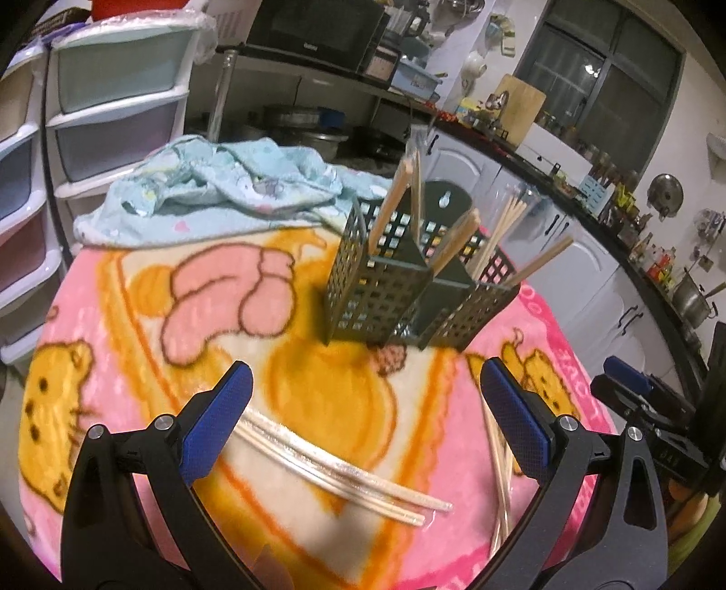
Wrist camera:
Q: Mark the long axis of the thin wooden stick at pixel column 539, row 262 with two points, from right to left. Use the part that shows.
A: column 572, row 237 and column 505, row 286
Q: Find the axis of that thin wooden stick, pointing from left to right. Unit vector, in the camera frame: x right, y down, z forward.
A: x=0.47, y=-0.48, z=-0.74
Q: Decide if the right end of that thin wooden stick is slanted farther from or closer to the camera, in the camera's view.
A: closer
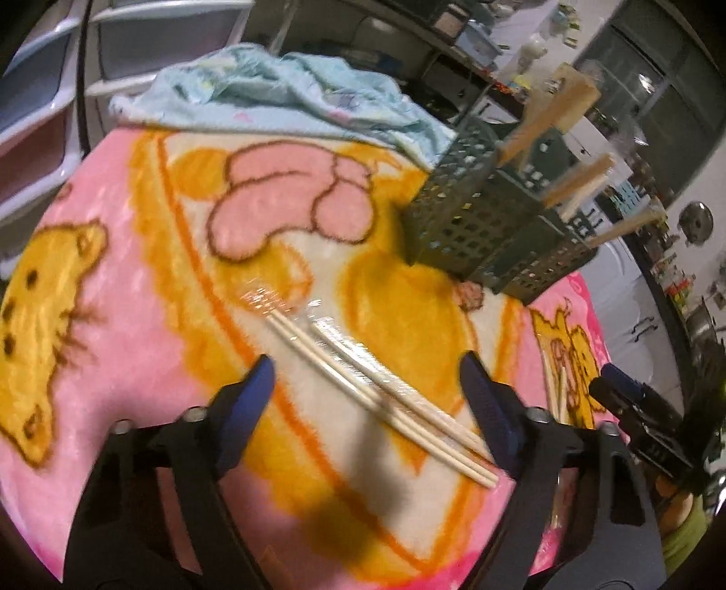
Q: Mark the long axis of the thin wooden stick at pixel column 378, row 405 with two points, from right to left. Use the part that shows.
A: column 496, row 484 and column 268, row 313
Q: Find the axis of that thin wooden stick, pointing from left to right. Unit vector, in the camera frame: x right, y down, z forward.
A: x=0.76, y=0.65, z=-0.02
